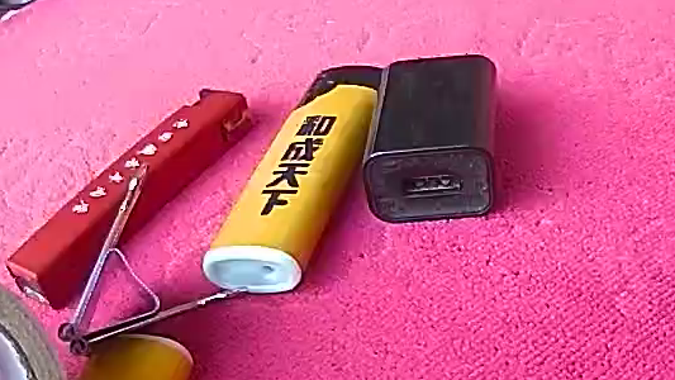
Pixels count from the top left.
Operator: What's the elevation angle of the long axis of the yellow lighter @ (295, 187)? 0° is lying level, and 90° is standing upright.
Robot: 1°
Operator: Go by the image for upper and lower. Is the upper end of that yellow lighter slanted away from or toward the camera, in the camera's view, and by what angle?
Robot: Away from the camera by 45°
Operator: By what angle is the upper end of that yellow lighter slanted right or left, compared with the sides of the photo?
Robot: Right by 29°
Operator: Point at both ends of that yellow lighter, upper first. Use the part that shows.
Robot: (359, 79) and (235, 299)
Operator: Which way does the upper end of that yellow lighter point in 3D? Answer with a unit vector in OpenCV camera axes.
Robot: [0.32, -0.63, 0.71]
